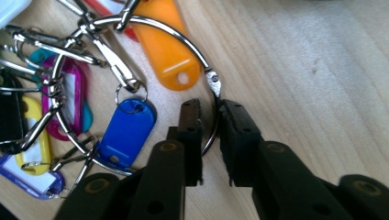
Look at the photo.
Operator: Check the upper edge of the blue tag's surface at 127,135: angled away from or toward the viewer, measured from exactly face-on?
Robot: toward
